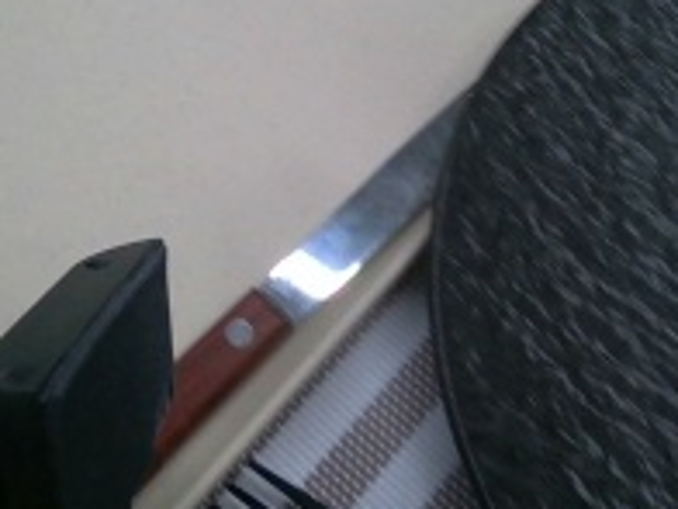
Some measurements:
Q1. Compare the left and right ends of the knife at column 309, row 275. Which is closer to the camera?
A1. the left end

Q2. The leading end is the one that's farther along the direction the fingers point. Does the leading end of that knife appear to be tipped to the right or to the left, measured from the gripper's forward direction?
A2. to the right

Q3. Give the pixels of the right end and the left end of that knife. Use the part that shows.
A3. column 474, row 110 and column 137, row 446

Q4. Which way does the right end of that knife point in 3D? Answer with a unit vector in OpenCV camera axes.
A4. [0.66, -0.67, 0.34]

